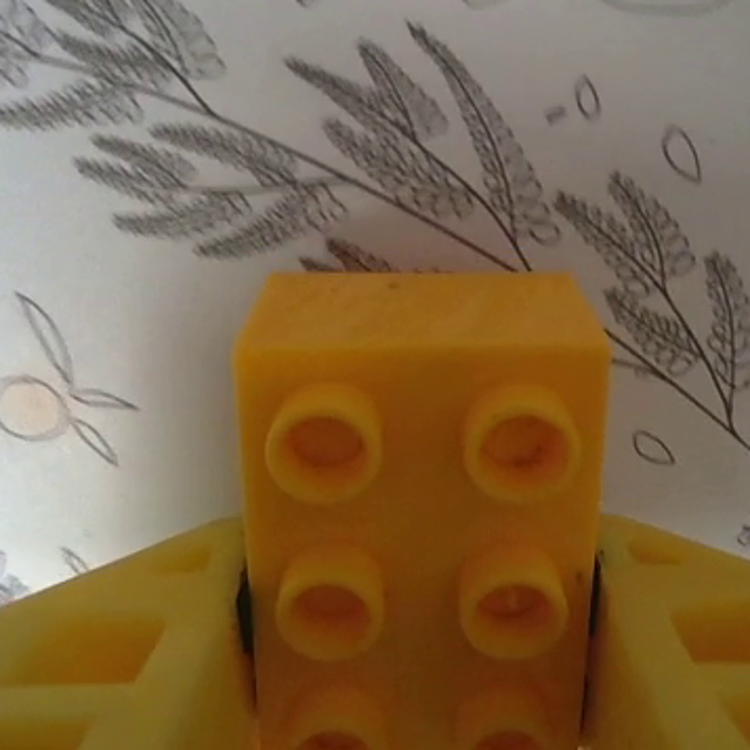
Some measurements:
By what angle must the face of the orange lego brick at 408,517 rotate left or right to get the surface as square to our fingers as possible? 0°
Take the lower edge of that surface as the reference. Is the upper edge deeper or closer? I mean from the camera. Closer
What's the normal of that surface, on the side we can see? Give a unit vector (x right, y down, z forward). (-0.03, 0.40, -0.92)
